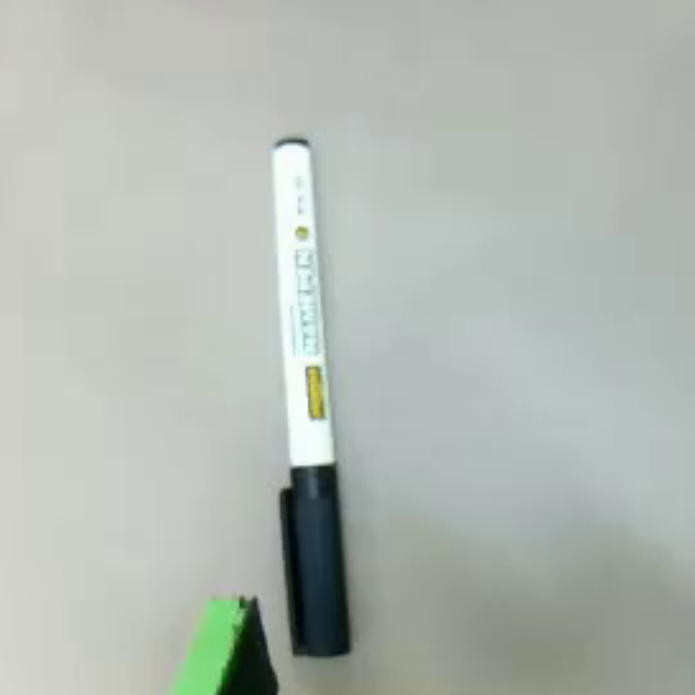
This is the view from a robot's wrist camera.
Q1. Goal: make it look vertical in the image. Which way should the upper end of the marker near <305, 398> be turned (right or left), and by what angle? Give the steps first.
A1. Ends: upper <296, 140>; lower <323, 656>
Result: turn it 3 degrees right

